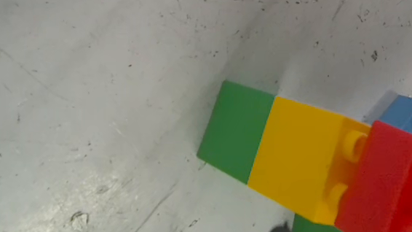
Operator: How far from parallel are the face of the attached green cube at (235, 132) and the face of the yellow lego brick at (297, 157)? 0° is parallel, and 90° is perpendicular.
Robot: 2 degrees
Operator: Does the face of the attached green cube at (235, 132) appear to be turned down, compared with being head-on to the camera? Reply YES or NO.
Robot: NO
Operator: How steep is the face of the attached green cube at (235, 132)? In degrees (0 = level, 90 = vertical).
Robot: 88 degrees
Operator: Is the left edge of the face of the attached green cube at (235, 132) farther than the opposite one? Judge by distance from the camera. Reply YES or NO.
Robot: YES
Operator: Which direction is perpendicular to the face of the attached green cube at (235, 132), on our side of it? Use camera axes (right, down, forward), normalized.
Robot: [-0.83, -0.25, -0.51]
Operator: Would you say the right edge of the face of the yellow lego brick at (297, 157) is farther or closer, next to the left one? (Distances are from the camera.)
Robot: Closer
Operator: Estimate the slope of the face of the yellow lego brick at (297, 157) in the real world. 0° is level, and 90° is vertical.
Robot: 90 degrees
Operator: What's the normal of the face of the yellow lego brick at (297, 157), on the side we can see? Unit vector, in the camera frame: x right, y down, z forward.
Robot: [-0.81, -0.24, -0.54]
